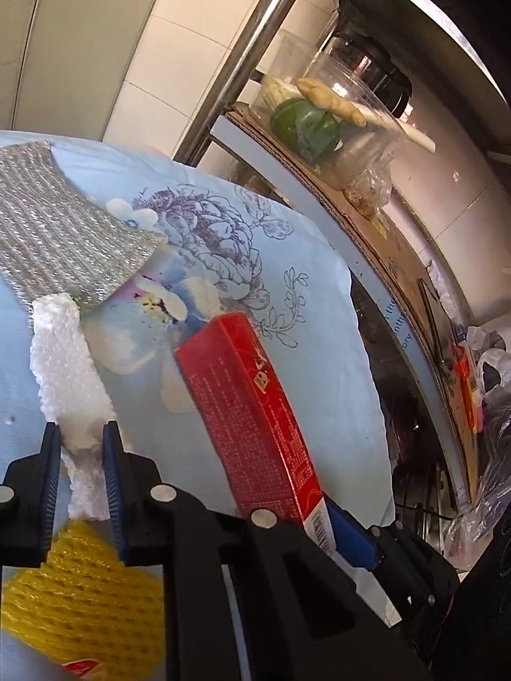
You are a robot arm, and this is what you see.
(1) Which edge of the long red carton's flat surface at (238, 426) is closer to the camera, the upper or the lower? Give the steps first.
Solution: Normal (right, down, forward): x=-0.56, y=0.20, z=-0.81
Result: The upper edge
